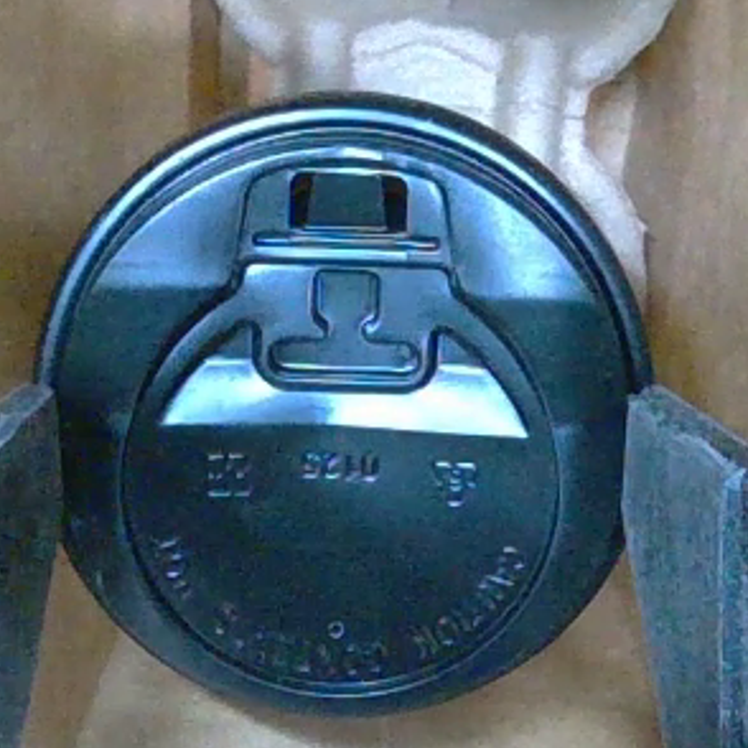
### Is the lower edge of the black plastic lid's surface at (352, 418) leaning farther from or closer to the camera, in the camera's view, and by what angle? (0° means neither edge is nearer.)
19° farther from the camera

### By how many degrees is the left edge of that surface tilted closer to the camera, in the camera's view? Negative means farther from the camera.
0

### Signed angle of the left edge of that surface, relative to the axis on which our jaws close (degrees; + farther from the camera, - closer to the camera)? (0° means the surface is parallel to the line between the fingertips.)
0

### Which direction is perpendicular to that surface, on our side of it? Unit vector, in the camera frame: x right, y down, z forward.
[0.02, 0.29, -0.96]

